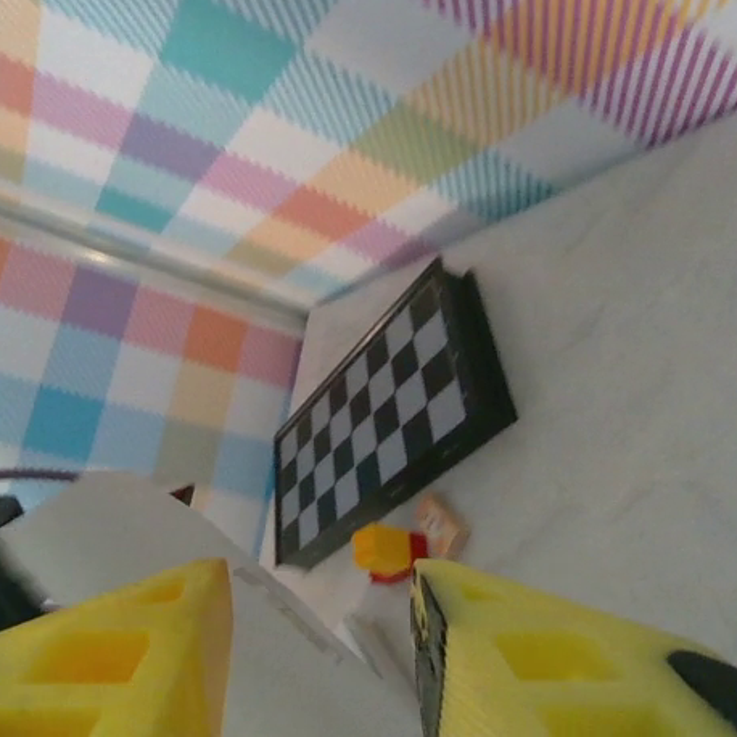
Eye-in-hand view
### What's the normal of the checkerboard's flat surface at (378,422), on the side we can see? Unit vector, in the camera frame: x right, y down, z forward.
(-0.83, -0.27, -0.49)

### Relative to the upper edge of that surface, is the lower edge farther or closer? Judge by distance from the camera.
closer

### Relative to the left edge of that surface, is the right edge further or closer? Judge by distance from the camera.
closer

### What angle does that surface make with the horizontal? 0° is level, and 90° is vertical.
1 degree

